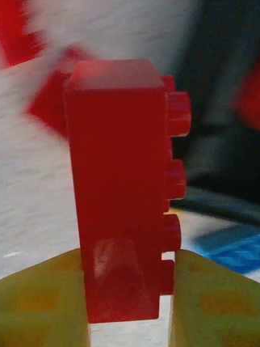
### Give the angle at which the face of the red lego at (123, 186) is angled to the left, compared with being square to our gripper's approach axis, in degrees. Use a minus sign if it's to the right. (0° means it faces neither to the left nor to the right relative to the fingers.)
-6

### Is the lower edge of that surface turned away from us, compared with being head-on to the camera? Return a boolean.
True

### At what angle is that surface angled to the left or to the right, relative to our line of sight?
6 degrees to the right

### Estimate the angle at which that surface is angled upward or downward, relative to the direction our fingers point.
5 degrees upward

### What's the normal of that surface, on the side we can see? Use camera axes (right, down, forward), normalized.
(0.11, 0.44, -0.89)

